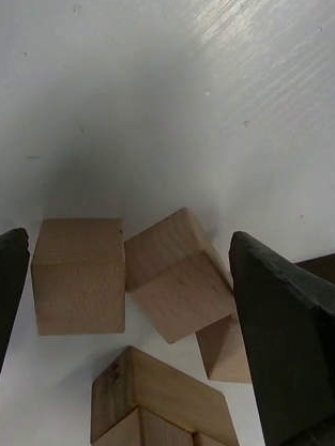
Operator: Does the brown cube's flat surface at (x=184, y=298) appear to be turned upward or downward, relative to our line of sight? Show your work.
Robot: Normal (right, down, forward): x=0.11, y=0.47, z=-0.87
Result: downward
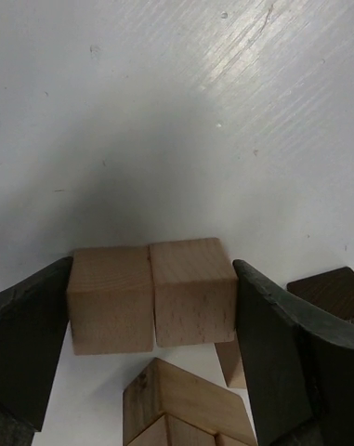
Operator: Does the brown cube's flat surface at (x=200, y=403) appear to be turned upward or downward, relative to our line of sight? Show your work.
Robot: Normal (right, down, forward): x=0.61, y=-0.74, z=-0.29
Result: upward
